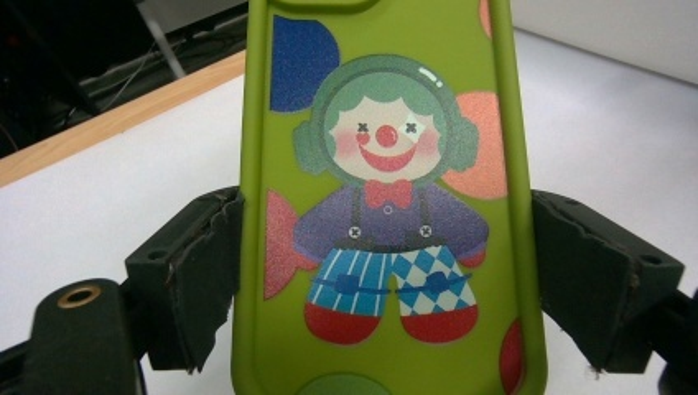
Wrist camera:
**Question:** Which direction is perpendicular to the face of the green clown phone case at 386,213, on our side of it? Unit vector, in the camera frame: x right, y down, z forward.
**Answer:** x=0.01, y=-0.17, z=-0.99

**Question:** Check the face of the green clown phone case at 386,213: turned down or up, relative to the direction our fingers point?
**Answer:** Up.

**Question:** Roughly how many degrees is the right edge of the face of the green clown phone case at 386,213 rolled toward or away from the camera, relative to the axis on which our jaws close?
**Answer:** 0°.

